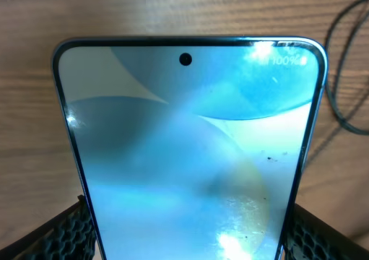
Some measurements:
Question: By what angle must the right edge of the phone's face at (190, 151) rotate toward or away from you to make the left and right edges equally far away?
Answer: Turn it 2 deg away from me.

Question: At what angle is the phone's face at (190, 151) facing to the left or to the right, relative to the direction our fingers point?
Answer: 1 deg to the left.

